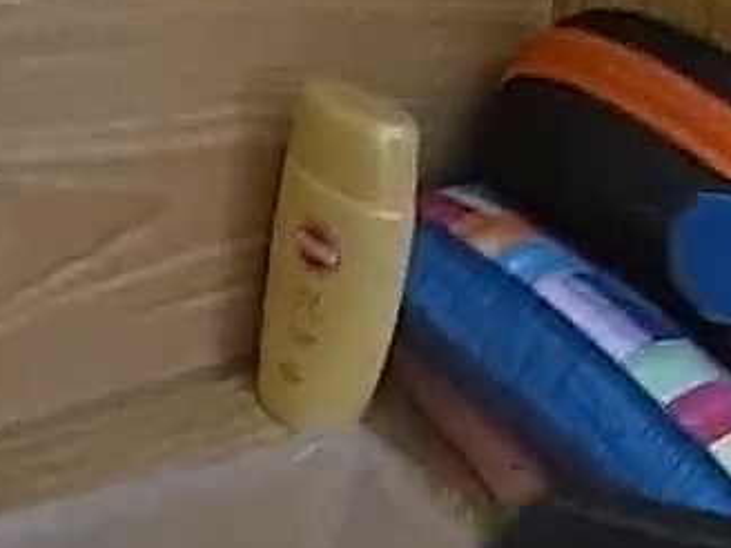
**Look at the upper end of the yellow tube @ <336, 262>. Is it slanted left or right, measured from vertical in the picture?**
Right.

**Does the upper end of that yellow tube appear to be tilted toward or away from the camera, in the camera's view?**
Toward the camera.

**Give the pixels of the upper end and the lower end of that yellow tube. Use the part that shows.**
<359, 87> and <302, 436>

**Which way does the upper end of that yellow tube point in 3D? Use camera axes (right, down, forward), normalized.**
(0.21, -0.89, -0.39)

